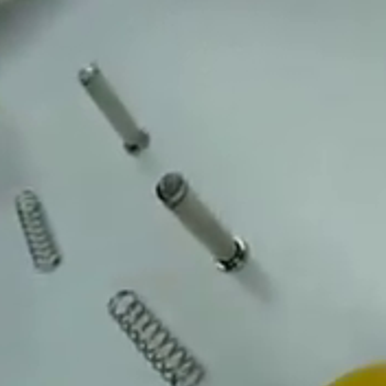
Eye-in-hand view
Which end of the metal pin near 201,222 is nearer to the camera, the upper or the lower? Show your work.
Ends: upper 161,178; lower 242,264
Axis, lower to upper (right, down, forward): x=-0.44, y=-0.49, z=-0.75
Result: the upper end
